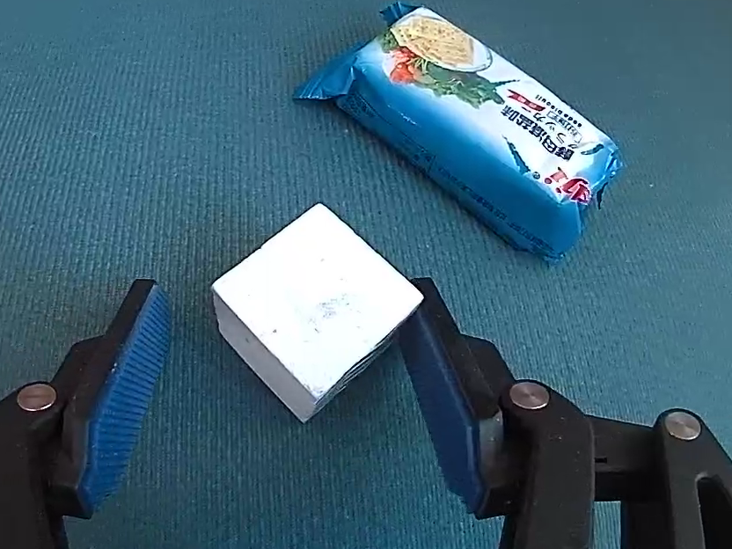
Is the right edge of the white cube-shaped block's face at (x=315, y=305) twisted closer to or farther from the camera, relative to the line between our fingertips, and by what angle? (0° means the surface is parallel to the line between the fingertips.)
farther by 3 degrees

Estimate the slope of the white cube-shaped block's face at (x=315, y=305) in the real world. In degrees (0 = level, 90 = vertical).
1 degree

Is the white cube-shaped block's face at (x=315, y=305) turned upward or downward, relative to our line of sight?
up

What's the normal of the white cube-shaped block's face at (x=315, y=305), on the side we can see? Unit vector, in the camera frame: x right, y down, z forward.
x=0.19, y=-0.42, z=-0.89

